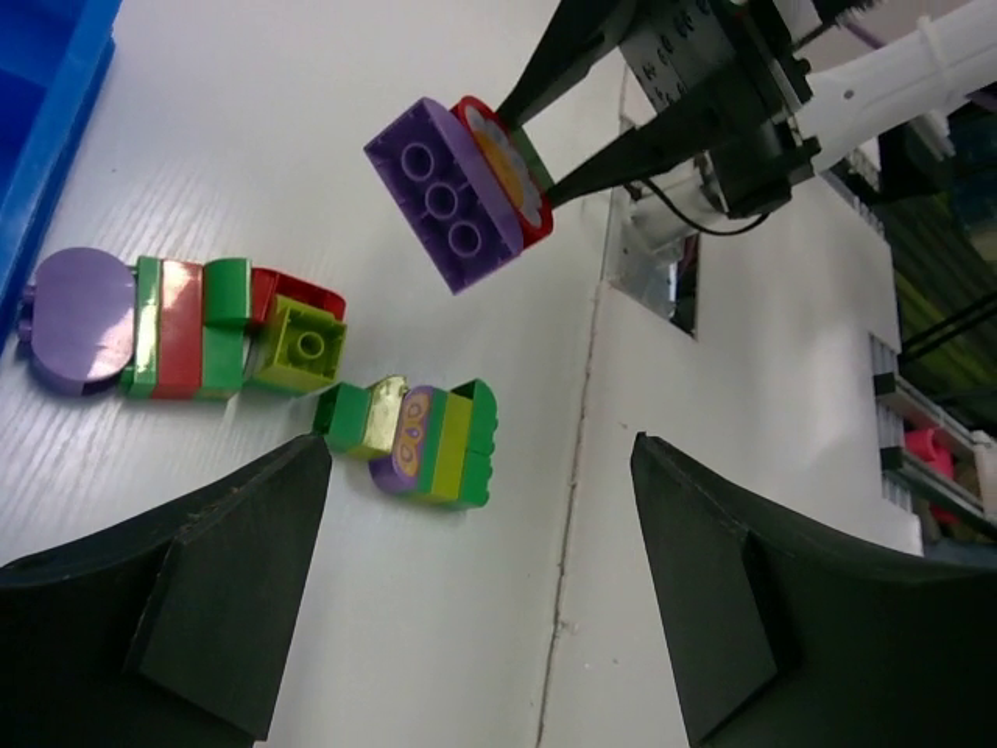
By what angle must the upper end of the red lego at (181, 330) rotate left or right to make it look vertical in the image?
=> turn it 1 degree left
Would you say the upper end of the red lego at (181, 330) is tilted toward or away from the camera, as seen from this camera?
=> away
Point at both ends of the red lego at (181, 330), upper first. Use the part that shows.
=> (182, 262) and (180, 398)
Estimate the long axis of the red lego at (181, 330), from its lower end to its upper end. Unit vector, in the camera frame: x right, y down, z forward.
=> (-0.10, -0.97, 0.23)
